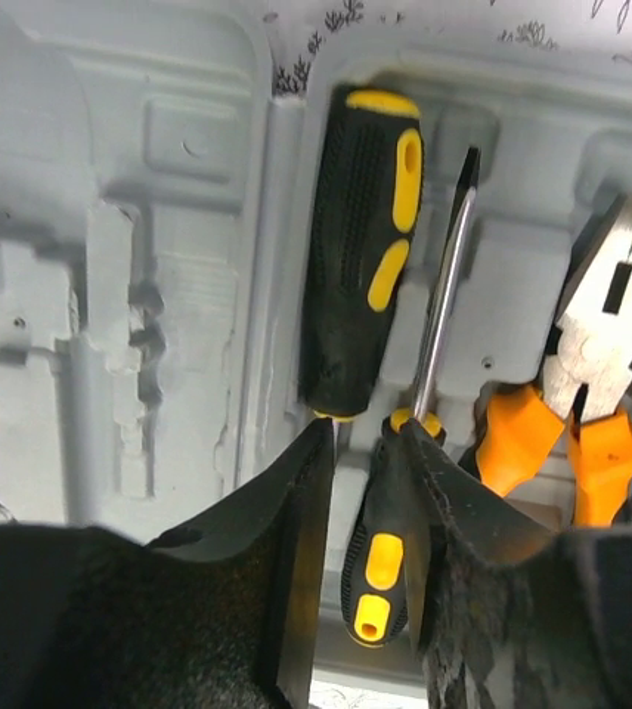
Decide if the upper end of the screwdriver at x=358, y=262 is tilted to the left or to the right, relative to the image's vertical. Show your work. Ends: upper x=388, y=91; lower x=331, y=419
Result: To the right.
